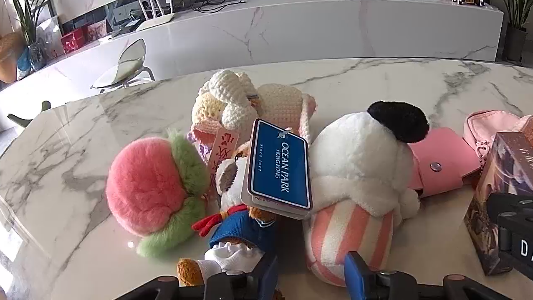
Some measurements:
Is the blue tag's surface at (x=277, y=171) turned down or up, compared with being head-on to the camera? up
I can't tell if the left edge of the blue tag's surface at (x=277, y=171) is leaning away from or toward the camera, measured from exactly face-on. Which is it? toward
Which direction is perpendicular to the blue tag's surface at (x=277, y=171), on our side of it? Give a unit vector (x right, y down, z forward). [0.42, -0.62, -0.66]
